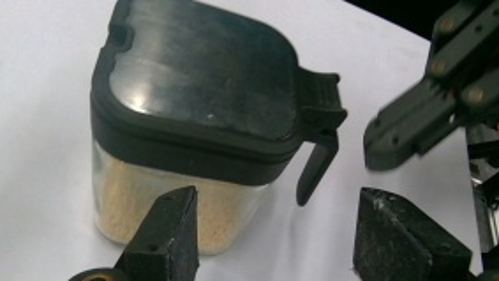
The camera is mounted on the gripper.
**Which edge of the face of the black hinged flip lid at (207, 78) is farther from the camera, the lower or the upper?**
upper

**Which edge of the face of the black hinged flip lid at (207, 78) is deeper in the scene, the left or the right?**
right

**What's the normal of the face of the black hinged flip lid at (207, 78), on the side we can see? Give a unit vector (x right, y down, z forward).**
[0.31, -0.62, -0.72]

